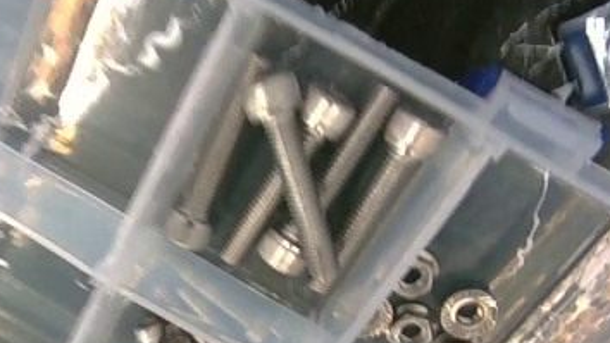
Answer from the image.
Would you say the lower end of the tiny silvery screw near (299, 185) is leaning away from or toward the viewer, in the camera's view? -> away from the viewer
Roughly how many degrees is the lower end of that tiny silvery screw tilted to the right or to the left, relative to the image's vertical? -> to the right by 17 degrees
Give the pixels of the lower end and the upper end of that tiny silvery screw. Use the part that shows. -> (330, 289) and (267, 77)
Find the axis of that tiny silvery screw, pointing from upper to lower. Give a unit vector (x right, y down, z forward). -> x=0.29, y=0.92, z=0.26
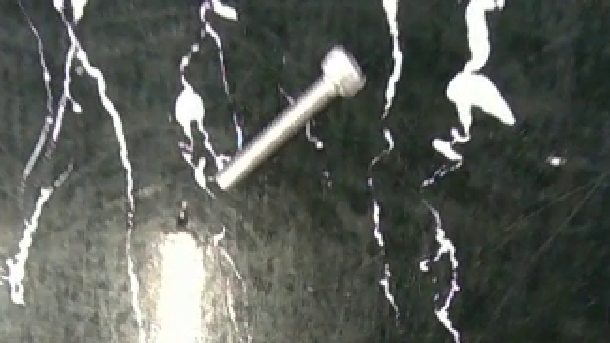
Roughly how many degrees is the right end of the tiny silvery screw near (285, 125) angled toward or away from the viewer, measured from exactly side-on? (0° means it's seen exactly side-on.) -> toward the viewer by 11 degrees
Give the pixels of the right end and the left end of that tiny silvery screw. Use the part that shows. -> (355, 62) and (219, 186)
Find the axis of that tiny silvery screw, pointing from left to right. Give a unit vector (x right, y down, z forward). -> x=0.76, y=-0.62, z=-0.20
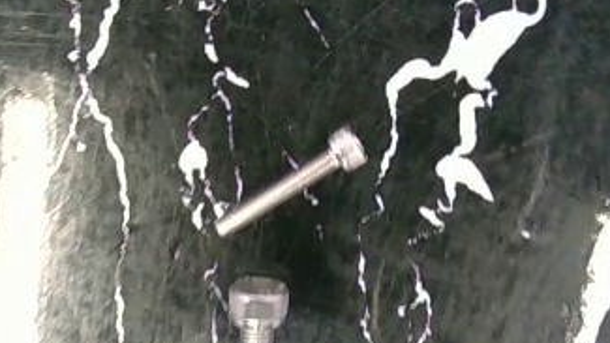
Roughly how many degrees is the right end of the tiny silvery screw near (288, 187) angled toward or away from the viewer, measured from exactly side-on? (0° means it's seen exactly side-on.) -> toward the viewer by 12 degrees
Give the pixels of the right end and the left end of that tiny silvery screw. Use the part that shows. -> (360, 143) and (216, 231)
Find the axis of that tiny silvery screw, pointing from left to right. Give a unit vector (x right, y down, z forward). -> x=0.84, y=-0.51, z=-0.17
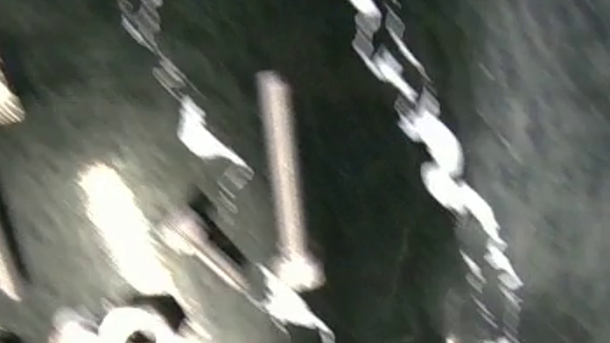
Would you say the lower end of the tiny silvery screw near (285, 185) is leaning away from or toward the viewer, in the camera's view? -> away from the viewer
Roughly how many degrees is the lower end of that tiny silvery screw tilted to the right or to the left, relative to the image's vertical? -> to the right by 7 degrees
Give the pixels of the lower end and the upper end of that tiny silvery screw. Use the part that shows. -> (298, 291) and (272, 71)
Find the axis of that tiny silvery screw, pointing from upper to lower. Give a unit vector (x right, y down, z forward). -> x=0.10, y=0.98, z=0.15
